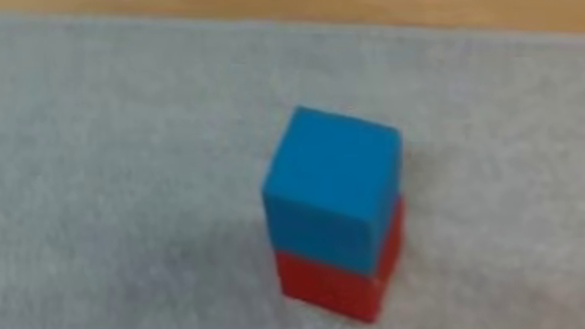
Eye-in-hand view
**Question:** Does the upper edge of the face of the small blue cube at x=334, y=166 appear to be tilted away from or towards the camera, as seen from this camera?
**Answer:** Away from the camera.

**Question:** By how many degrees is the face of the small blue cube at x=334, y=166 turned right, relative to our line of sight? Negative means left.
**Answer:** -2

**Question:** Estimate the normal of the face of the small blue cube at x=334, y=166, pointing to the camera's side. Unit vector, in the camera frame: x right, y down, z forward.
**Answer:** [-0.06, -0.56, -0.83]

